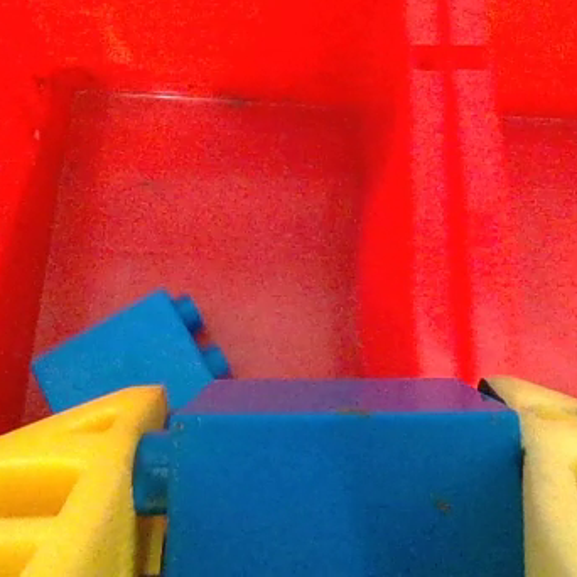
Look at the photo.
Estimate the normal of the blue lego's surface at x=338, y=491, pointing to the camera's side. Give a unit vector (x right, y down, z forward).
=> x=-0.01, y=0.01, z=-1.00
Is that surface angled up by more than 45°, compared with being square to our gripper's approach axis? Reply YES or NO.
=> NO
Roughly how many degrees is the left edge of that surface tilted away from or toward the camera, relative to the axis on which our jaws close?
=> 4° toward the camera
